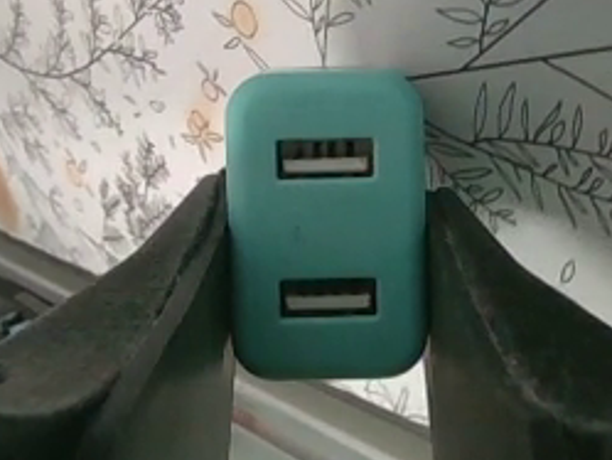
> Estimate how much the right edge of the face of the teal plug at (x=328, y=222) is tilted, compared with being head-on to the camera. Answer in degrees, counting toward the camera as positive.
0
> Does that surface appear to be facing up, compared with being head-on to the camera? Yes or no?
No.
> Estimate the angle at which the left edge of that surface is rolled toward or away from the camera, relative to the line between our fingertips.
Toward the camera by 1°.
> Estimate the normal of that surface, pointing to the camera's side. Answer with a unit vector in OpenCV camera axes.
(-0.02, 0.16, -0.99)
